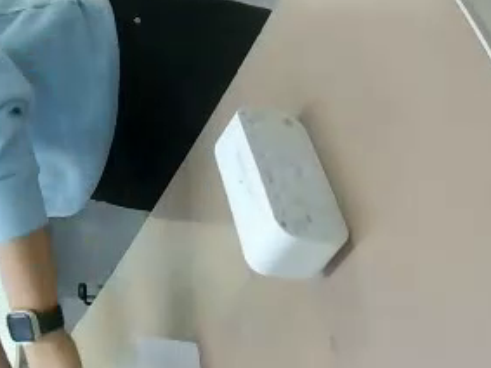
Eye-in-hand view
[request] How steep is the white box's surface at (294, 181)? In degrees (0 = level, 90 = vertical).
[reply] 78 degrees
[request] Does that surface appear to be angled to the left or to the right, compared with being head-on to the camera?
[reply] right
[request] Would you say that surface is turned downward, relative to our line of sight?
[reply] no
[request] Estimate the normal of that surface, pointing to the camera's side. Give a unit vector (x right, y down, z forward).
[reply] [0.52, -0.56, -0.64]
